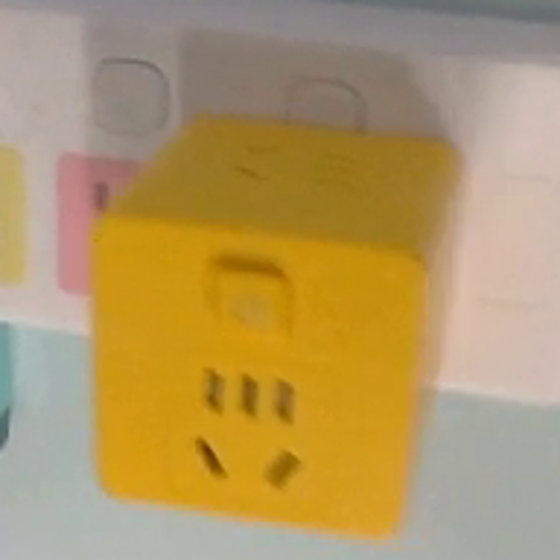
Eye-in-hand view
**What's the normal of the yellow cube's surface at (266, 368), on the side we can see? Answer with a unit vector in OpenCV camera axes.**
x=-0.22, y=0.40, z=-0.89

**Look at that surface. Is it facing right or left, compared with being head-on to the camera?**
Left.

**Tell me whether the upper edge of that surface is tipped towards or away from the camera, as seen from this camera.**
Towards.

